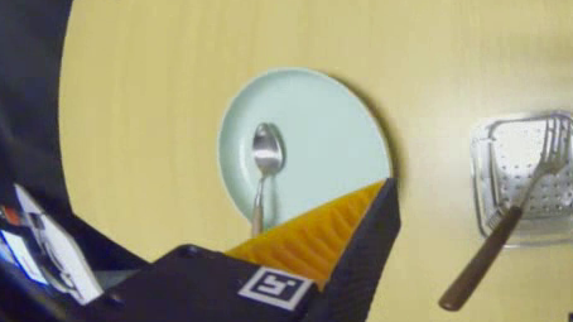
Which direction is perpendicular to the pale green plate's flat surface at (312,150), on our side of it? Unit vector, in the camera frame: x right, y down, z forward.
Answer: (-0.57, 0.07, -0.82)
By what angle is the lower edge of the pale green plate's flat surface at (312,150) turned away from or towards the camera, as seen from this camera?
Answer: 3° away
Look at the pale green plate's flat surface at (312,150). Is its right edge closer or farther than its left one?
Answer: Closer
